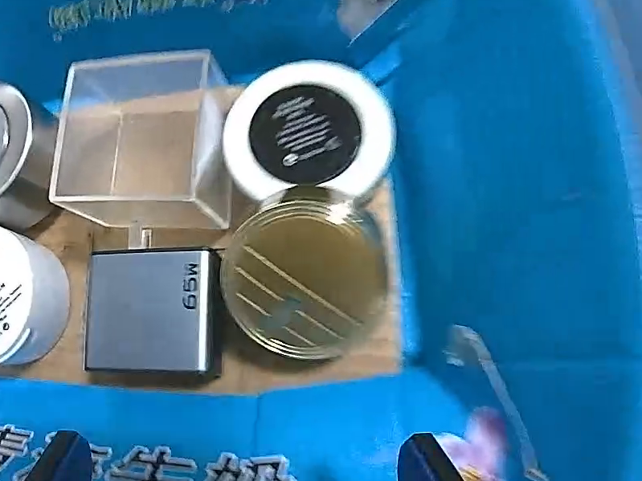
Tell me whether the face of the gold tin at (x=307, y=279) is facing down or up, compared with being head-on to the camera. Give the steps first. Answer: Normal (right, down, forward): x=-0.05, y=0.24, z=-0.97
Result: Down.
